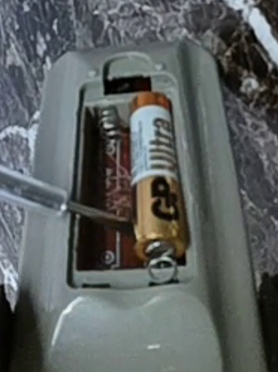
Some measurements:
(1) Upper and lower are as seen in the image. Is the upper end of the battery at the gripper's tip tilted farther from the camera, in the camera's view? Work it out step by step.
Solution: Ends: upper (147, 91); lower (164, 264)
Axis, lower to upper (right, down, forward): (-0.06, -0.85, 0.52)
Result: Yes.
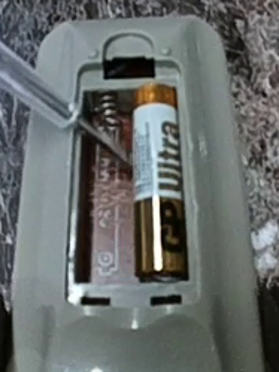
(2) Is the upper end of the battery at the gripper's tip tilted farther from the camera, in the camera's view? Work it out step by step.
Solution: Ends: upper (153, 82); lower (161, 280)
Axis, lower to upper (right, down, forward): (-0.02, -0.92, 0.38)
Result: Yes.
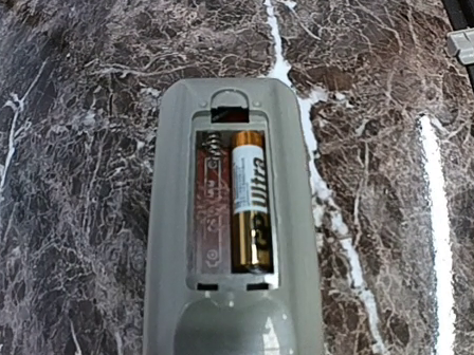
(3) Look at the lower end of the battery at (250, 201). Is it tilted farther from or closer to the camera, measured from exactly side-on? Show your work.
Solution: Ends: lower (251, 273); upper (248, 130)
Axis, upper to lower (right, down, forward): (0.01, 0.87, -0.49)
Result: Closer.
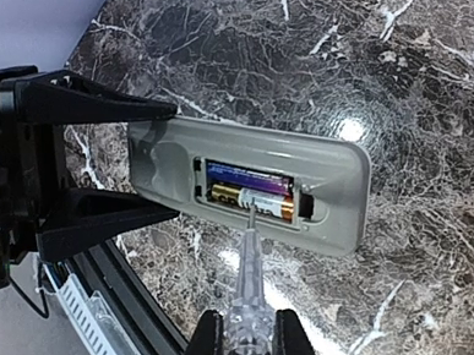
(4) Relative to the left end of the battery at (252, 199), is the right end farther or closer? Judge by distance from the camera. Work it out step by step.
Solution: Ends: right (294, 208); left (210, 190)
Axis, left to right (right, down, forward): (0.83, 0.16, -0.53)
Result: Closer.
